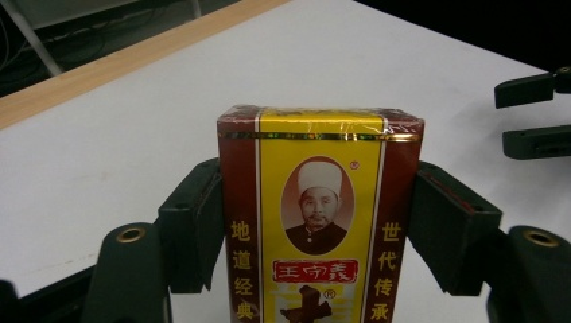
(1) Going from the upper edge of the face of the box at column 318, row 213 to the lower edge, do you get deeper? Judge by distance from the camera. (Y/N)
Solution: Y
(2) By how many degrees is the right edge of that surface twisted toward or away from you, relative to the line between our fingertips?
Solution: toward by 1 degree
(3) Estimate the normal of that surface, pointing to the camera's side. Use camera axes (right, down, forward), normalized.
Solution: [-0.02, 0.29, -0.96]
